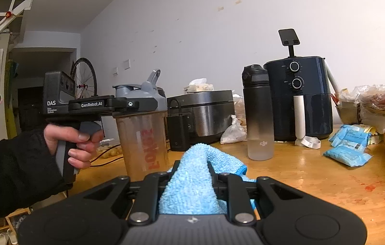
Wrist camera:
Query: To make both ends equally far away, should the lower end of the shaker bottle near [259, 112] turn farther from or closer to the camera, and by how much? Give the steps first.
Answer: Ends: lower [260, 160]; upper [253, 64]
Axis, upper to lower (right, down, forward): x=0.11, y=0.99, z=0.12
Result: Turn it 6° closer to the camera
